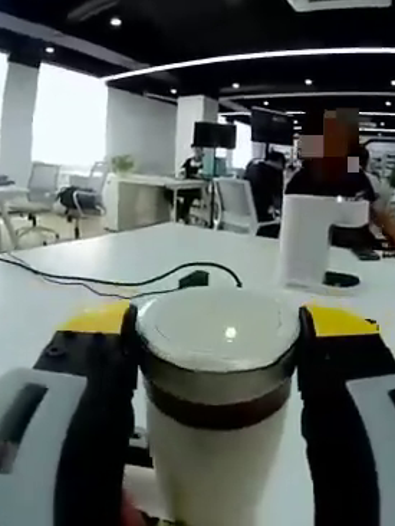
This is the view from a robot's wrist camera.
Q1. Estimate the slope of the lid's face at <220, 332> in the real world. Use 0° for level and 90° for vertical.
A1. 15°

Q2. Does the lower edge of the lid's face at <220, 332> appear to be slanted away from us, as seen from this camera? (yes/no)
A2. no

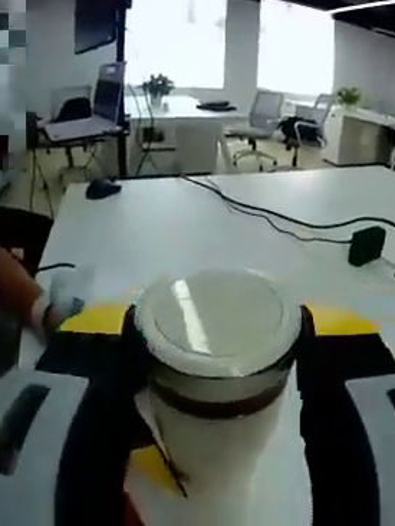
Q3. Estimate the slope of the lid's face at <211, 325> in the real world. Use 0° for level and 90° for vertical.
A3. 8°

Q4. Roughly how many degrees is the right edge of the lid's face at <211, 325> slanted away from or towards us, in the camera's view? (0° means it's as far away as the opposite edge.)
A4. towards us by 2°

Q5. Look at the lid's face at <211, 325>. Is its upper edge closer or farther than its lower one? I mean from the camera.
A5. farther

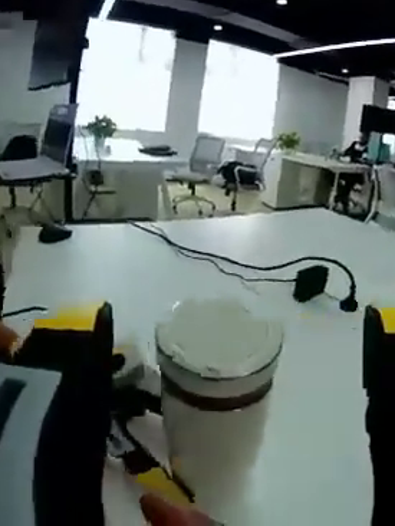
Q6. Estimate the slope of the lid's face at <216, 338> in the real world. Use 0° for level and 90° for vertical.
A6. 13°

